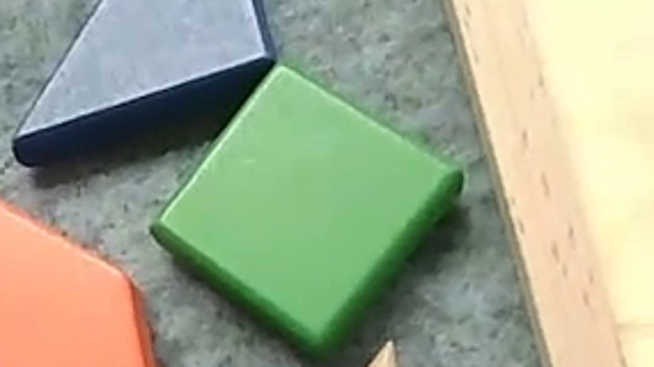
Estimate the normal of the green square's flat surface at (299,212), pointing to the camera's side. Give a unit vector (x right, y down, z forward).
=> (-0.10, -0.43, -0.90)
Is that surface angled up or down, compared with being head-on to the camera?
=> up
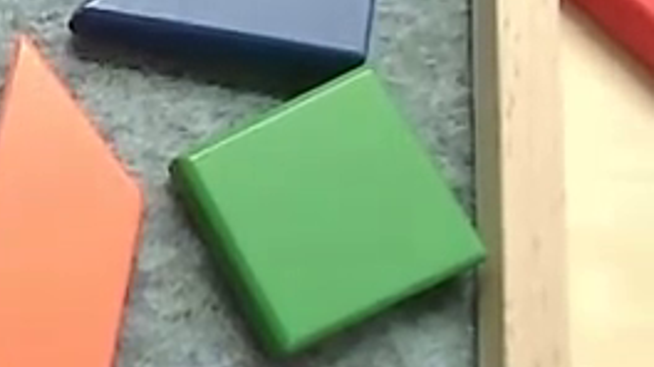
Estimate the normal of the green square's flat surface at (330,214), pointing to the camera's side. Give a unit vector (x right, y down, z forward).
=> (0.30, -0.26, -0.92)
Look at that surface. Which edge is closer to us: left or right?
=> the left edge
